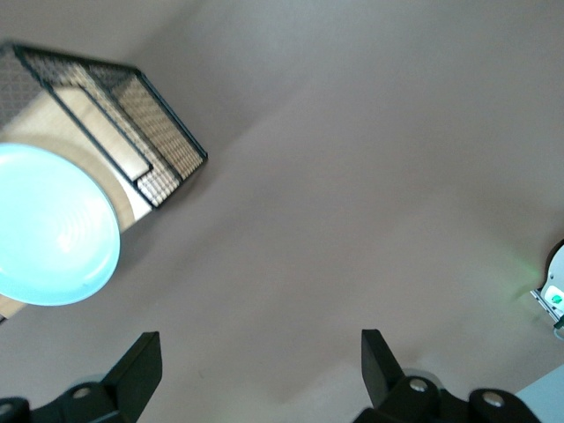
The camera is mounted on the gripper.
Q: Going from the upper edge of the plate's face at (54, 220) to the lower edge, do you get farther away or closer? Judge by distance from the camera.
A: farther away
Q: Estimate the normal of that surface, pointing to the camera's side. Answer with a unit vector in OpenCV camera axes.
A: x=0.04, y=0.34, z=-0.94
